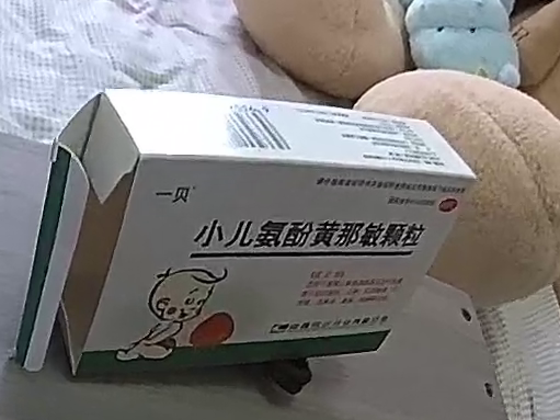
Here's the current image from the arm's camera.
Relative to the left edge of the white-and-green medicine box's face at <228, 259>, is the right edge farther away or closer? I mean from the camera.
Farther away.

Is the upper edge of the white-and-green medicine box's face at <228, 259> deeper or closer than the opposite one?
Closer.

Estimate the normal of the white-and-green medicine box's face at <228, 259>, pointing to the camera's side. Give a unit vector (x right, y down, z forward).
x=0.45, y=0.62, z=-0.64

